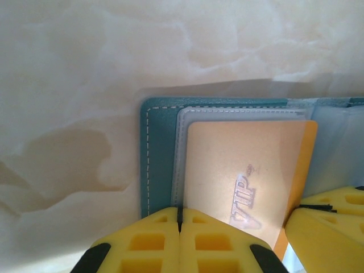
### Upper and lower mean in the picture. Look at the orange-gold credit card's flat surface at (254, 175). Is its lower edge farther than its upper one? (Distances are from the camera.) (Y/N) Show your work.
Normal (right, down, forward): [0.22, 0.31, -0.93]
Result: Y

